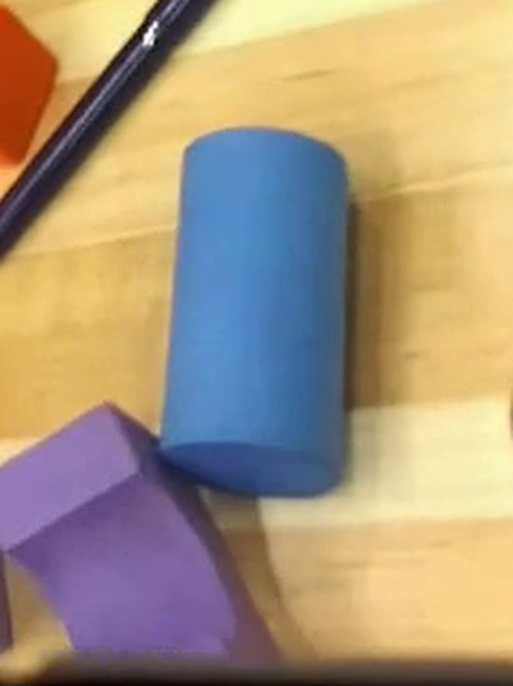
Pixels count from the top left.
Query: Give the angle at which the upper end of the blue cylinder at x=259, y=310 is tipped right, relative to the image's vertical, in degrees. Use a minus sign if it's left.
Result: 1
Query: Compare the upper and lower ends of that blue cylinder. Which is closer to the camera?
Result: The lower end
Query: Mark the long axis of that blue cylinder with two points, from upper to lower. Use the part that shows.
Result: x=263, y=130 and x=255, y=495
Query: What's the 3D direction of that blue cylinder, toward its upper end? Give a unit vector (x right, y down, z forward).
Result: x=0.04, y=-0.93, z=0.37
